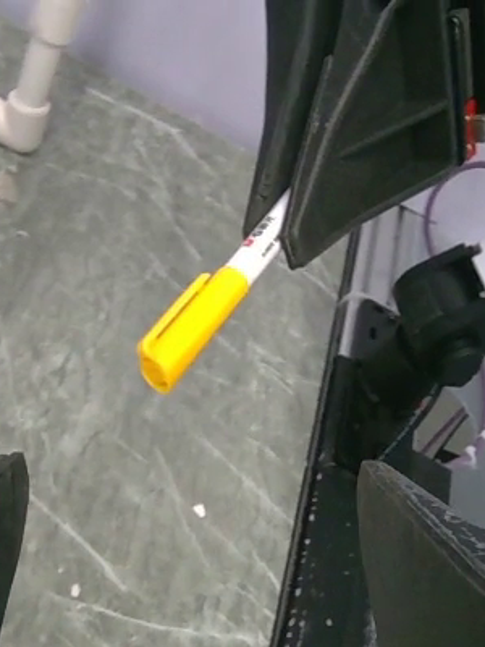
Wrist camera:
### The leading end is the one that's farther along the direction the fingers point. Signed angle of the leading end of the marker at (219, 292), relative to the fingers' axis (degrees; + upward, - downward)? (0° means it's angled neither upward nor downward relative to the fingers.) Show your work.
Ends: upper (298, 203); lower (143, 378)
Axis, lower to upper (right, down, forward): x=0.54, y=-0.64, z=0.55
Fingers: x=-0.01, y=-0.71, z=0.70
Result: 5

